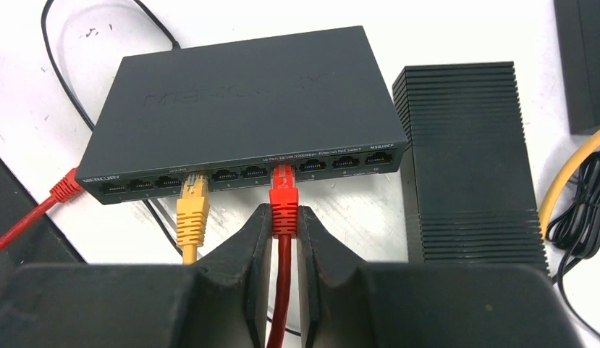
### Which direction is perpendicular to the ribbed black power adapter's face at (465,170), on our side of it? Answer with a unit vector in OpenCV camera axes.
[-0.04, -0.19, -0.98]

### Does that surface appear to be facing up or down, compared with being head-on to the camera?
Up

